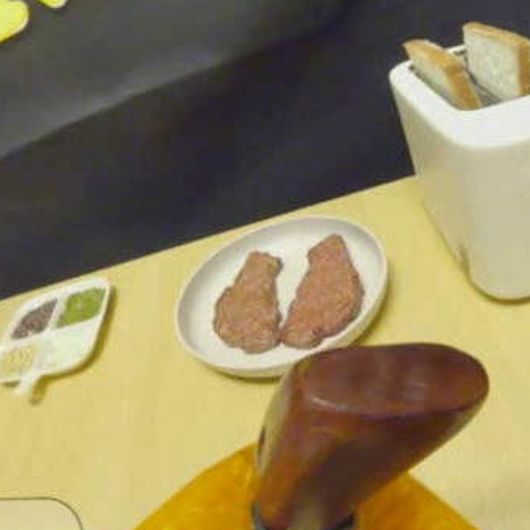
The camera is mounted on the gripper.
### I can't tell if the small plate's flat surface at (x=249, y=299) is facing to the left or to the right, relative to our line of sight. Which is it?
left

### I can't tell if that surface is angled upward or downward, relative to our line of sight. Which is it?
up

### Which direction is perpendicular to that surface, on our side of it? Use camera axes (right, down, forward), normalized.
x=-0.38, y=-0.72, z=-0.58

